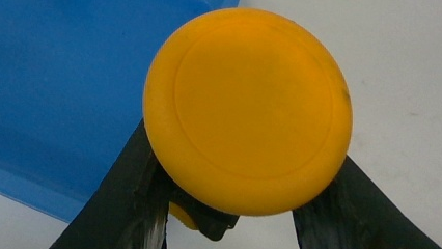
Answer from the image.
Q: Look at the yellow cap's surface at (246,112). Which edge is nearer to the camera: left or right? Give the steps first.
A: Normal (right, down, forward): [0.13, -0.26, -0.96]
Result: Left
